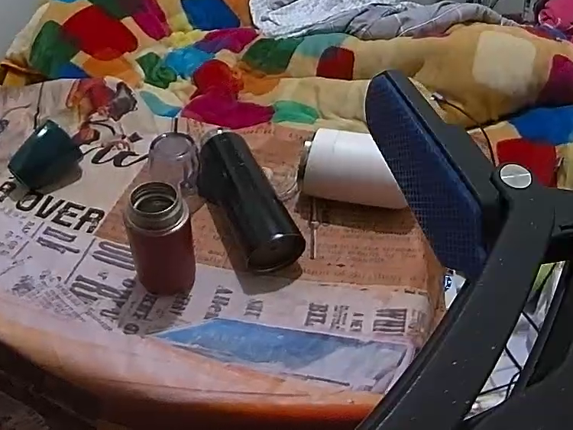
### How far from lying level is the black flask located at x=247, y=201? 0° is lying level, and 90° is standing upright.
0 degrees.

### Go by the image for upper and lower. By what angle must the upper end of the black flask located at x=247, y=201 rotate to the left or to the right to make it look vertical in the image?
Turn it 30 degrees to the right.

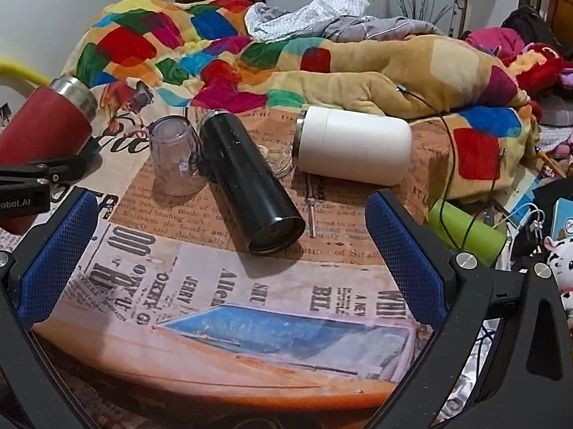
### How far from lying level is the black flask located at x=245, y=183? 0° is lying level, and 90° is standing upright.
1 degree.

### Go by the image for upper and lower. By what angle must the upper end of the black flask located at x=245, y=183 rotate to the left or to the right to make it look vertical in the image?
Turn it 28 degrees to the right.

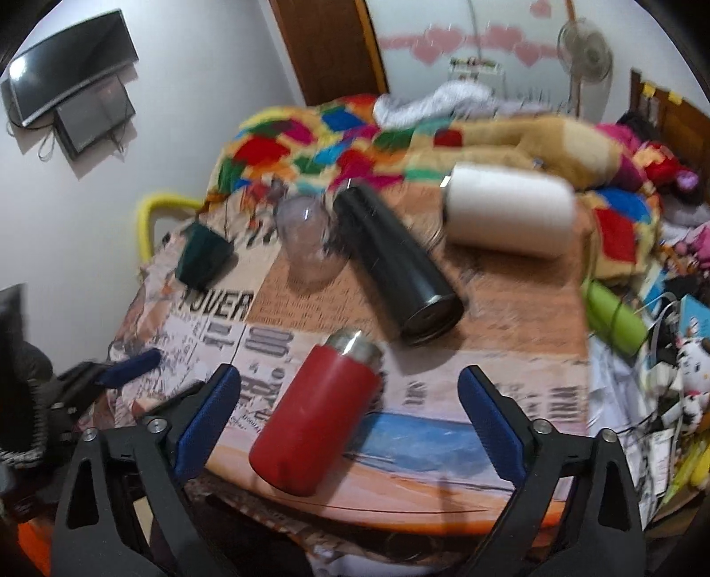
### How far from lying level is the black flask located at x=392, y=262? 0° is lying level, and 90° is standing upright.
1 degree.

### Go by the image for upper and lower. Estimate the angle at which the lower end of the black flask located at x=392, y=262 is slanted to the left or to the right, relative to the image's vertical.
36 degrees to the right.

